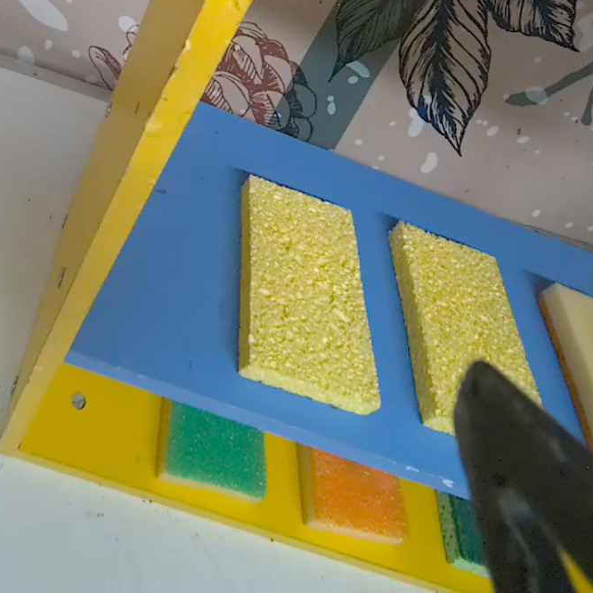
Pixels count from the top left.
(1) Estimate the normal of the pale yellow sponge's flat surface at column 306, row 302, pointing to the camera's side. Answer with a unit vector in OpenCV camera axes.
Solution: (0.47, -0.48, -0.74)
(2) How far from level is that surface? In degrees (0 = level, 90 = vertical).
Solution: 0°
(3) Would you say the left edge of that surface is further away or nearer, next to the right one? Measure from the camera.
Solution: nearer
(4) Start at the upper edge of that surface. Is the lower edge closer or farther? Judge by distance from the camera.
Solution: closer
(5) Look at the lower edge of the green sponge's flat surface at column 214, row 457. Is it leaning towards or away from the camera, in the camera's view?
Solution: towards
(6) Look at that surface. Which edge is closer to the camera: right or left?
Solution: left
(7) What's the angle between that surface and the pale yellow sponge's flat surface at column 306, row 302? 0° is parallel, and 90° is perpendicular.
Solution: 4°
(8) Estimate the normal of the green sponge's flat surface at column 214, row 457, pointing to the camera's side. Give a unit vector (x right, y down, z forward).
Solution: (0.46, -0.42, -0.78)
